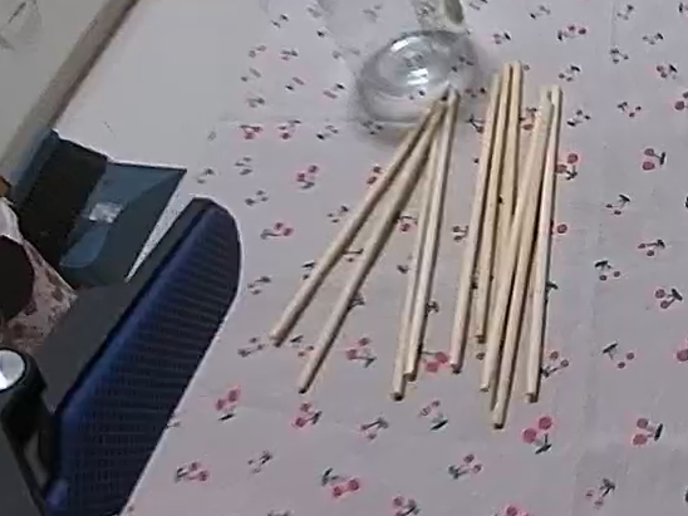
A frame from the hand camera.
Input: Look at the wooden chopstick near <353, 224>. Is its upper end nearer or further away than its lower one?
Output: Further away.
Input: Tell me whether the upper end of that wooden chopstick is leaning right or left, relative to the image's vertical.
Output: Right.
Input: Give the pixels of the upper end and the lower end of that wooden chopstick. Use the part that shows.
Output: <437, 105> and <271, 343>
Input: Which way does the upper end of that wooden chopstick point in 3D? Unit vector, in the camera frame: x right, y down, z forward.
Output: (0.54, -0.78, 0.33)
